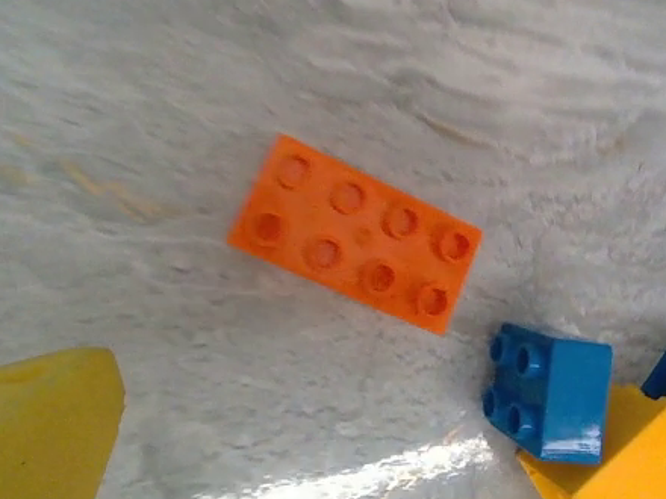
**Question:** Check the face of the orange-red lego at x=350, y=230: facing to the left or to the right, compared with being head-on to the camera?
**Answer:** right

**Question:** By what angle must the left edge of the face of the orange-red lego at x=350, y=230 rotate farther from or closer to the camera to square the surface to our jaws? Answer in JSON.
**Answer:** {"turn": "farther", "degrees": 17}

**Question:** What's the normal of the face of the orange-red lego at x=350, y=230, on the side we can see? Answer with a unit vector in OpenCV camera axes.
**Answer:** [0.16, 0.04, -0.99]

